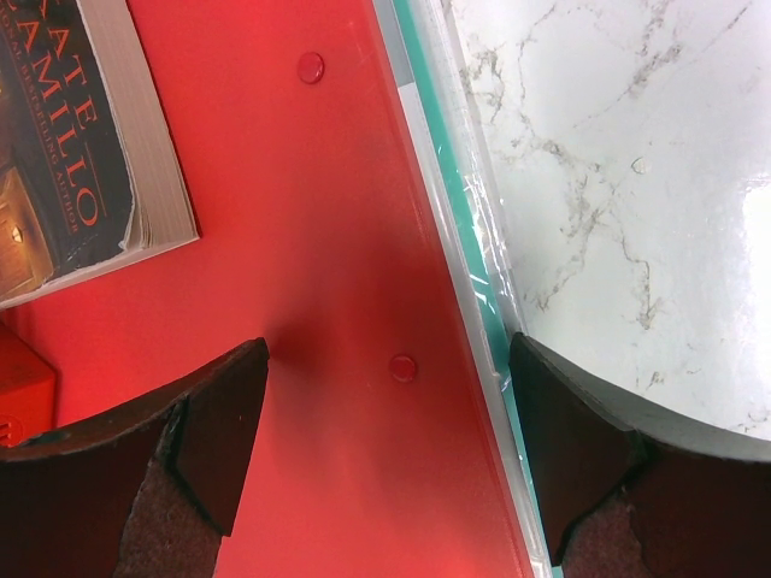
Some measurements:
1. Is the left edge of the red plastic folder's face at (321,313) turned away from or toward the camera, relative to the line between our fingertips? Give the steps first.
Normal (right, down, forward): [-0.33, 0.18, -0.93]
Line between the fingertips: [1.00, -0.01, -0.02]
Result: Away
